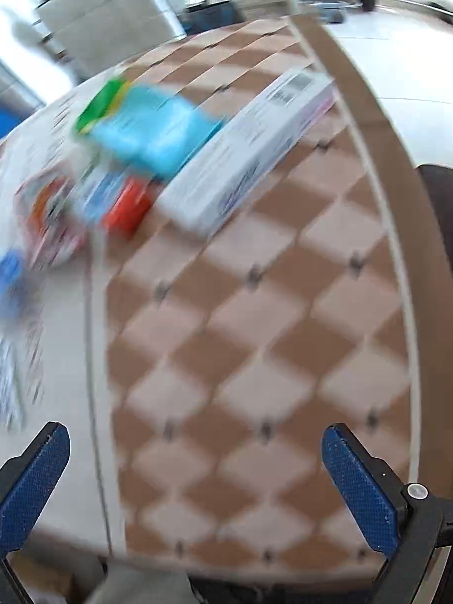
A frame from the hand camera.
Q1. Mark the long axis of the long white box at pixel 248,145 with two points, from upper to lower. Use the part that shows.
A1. 321,71 and 180,226

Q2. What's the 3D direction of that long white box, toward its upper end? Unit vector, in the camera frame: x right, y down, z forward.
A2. (0.61, -0.79, 0.01)

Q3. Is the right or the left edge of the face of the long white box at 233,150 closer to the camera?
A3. The right edge.

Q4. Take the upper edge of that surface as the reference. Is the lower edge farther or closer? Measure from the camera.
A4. Closer.

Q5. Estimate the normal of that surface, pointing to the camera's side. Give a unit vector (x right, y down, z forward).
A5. (-0.24, -0.21, -0.95)

